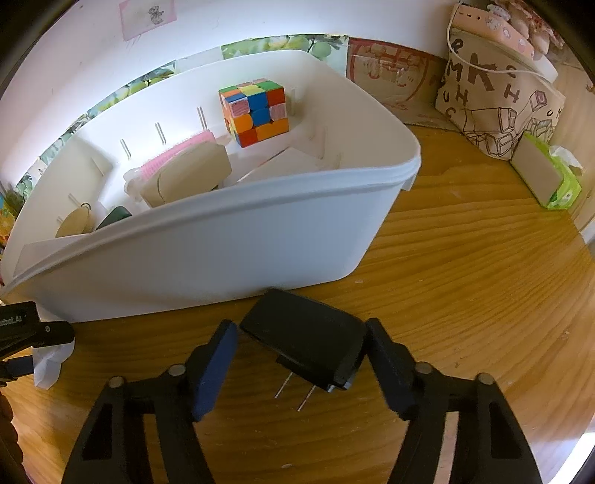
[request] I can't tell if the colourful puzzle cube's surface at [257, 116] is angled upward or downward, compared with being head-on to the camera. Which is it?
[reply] Down
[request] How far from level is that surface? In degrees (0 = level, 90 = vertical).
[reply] 89°
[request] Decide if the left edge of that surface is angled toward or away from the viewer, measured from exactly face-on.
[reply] Toward
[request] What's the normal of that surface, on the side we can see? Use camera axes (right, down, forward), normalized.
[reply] [0.47, 0.74, -0.49]
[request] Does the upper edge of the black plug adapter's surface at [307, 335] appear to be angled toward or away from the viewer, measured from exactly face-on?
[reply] Away
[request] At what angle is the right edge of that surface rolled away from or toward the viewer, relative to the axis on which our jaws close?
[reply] Toward by 4°
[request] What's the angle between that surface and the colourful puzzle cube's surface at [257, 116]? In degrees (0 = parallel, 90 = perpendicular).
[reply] 79°
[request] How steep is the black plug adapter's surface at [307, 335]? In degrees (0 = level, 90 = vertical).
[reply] 11°
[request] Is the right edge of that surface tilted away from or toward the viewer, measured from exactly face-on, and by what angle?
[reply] Toward by 3°
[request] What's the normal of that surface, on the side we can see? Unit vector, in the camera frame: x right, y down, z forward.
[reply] [-0.08, -0.68, -0.73]
